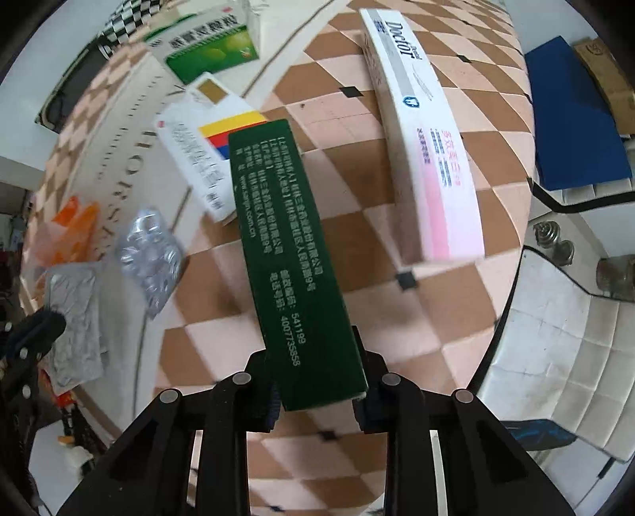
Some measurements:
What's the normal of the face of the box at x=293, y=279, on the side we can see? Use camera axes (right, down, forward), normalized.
x=0.04, y=-0.22, z=-0.97
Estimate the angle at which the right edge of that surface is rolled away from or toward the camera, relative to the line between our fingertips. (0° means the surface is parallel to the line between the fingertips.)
Away by 2°.
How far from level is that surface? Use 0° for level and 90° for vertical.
12°.
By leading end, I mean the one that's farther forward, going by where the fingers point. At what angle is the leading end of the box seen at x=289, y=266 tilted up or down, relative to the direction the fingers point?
Up by 66°.
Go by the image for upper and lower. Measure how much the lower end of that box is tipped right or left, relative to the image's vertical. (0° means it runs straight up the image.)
Right by 14°.
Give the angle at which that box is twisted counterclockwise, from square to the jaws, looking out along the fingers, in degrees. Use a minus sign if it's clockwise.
16
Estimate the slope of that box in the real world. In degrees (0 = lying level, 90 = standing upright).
7°.
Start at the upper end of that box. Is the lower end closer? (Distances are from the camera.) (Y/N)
Y
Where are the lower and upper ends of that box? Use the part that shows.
x=326, y=406 and x=259, y=124
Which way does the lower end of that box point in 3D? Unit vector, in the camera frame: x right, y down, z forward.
x=0.25, y=0.95, z=-0.20
